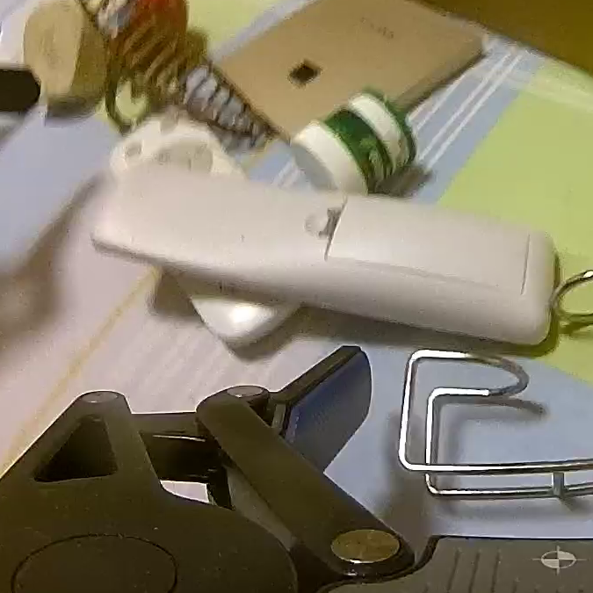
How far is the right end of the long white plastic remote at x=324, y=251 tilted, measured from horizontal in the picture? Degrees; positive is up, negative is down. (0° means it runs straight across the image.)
-11

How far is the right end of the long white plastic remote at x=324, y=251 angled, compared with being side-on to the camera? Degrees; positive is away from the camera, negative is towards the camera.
-21

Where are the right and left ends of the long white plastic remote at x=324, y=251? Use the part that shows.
x=554, y=290 and x=98, y=204

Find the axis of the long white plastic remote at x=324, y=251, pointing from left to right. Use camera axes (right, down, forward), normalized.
x=0.92, y=0.18, z=-0.34

